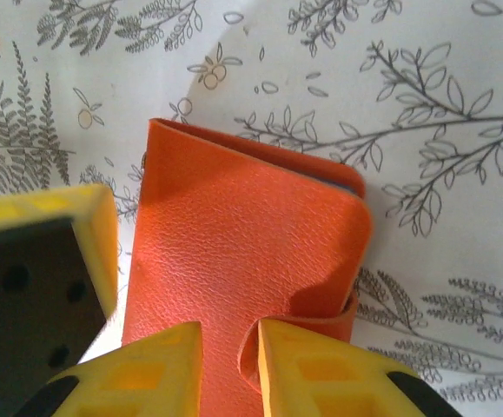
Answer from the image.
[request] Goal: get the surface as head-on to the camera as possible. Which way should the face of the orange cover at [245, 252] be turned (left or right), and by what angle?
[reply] turn it right by 29°
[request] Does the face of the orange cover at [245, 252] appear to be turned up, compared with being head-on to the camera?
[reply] nope
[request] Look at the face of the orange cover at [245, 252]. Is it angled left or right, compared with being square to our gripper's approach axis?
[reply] left
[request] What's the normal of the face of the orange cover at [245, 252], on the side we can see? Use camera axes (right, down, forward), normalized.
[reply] (-0.46, 0.13, -0.88)
